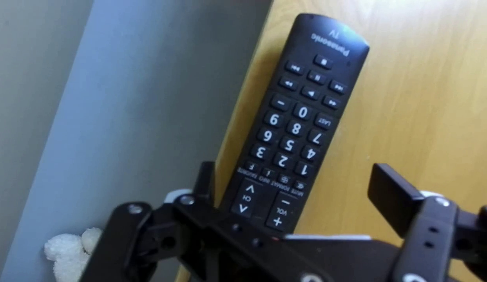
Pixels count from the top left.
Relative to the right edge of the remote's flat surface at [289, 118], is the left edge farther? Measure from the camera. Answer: No.
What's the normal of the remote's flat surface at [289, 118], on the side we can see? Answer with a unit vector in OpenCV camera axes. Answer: [0.11, 0.06, -0.99]
